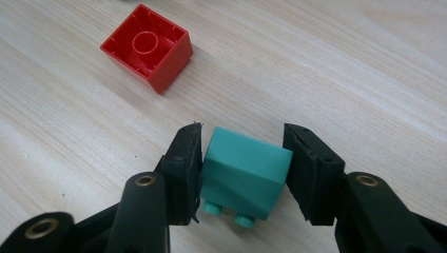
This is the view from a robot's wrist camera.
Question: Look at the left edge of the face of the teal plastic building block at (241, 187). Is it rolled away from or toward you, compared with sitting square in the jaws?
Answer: Away from me.

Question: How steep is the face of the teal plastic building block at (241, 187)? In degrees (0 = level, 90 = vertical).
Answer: 34°.

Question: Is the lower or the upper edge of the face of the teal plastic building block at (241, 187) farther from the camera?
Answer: The lower edge.

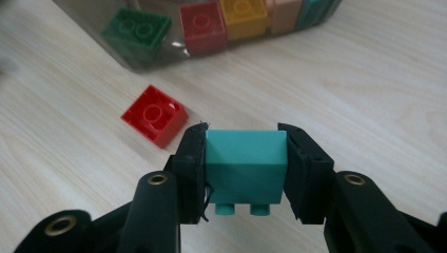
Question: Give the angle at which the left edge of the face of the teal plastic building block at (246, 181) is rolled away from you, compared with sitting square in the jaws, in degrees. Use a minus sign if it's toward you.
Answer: 2

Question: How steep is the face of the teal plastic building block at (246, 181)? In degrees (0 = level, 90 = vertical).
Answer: 46°.

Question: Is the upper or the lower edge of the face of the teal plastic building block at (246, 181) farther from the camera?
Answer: The lower edge.

